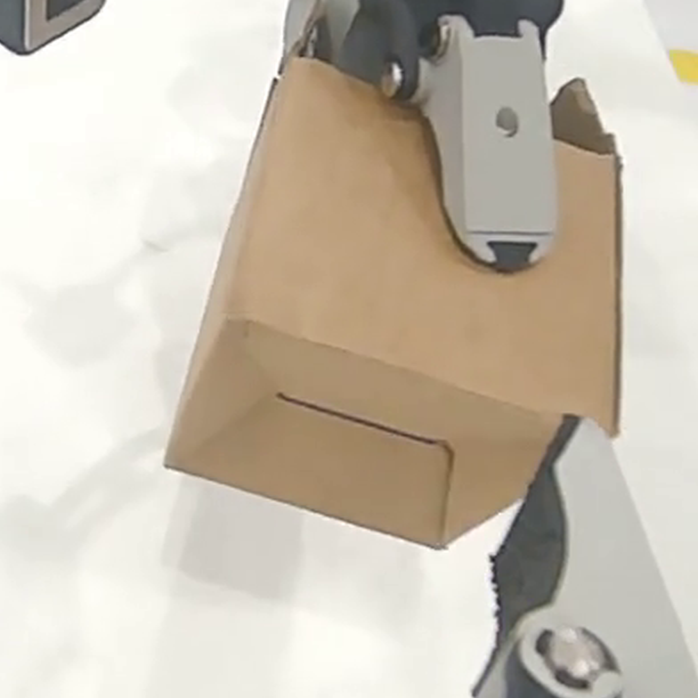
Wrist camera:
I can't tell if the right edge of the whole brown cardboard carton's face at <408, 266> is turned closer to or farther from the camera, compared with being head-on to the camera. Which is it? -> farther
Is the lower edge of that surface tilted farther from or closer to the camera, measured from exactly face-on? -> closer
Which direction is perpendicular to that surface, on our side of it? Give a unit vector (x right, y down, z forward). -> (0.31, -0.50, -0.81)
